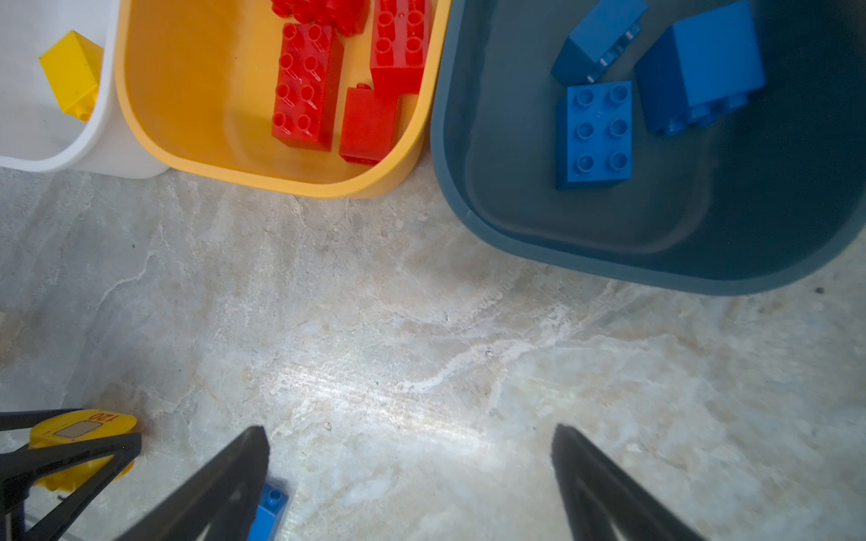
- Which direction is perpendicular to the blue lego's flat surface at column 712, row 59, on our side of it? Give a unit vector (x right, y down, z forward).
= [-0.10, 0.03, -0.99]
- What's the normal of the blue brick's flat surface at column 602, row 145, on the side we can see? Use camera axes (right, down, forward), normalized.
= [-0.10, 0.02, -0.99]
